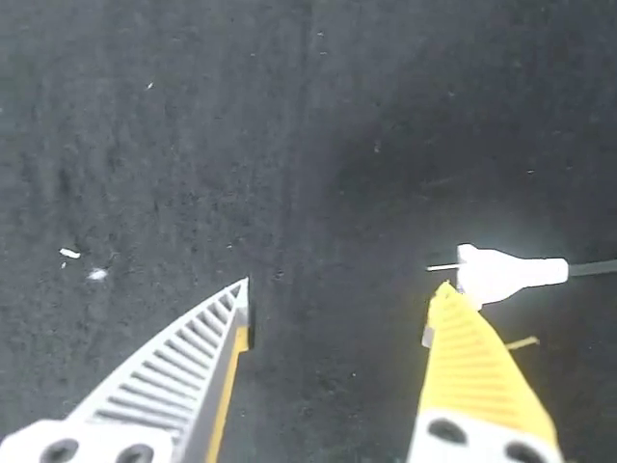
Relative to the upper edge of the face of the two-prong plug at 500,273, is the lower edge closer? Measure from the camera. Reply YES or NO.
NO

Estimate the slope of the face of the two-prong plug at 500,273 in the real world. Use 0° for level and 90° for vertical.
2°

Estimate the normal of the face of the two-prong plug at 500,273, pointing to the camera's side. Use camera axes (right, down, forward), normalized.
x=0.02, y=0.24, z=-0.97

